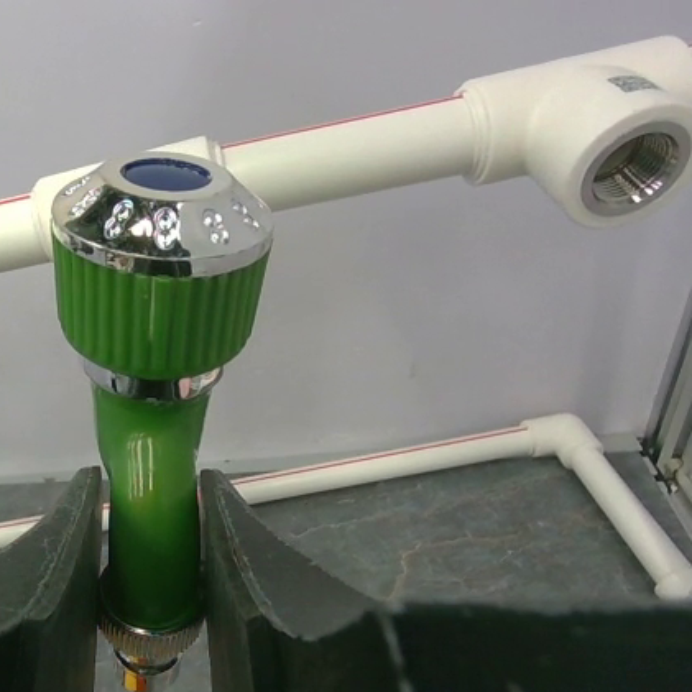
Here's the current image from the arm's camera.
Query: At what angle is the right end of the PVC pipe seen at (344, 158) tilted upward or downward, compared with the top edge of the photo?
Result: 11 deg up.
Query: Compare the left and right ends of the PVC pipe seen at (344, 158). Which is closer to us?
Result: Left.
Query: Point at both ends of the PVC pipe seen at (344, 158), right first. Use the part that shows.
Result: (474, 133) and (228, 181)
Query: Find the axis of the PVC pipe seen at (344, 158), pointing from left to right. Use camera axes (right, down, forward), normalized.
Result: (0.97, -0.16, 0.19)
